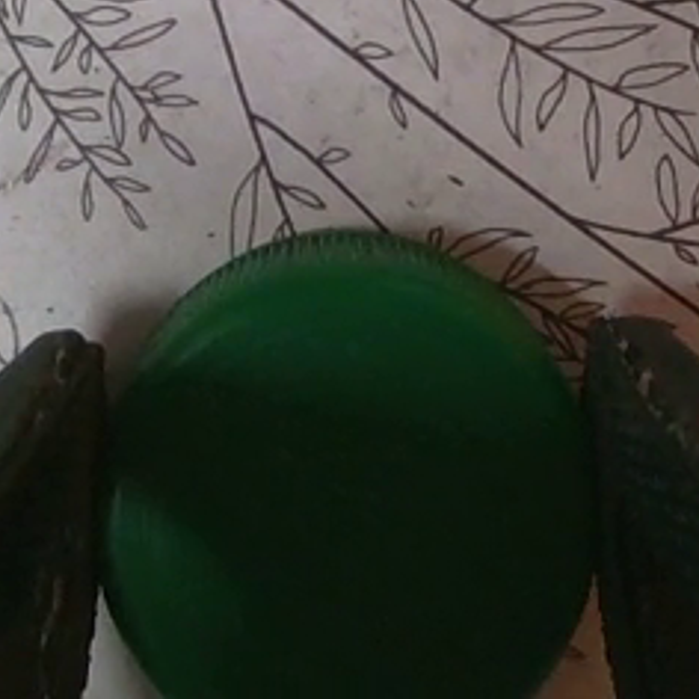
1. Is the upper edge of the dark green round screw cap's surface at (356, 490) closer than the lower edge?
yes
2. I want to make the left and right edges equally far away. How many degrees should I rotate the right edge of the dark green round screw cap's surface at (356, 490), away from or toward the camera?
turn it 1° toward the camera
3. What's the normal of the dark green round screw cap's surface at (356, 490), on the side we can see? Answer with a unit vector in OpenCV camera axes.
[0.00, 0.21, -0.98]
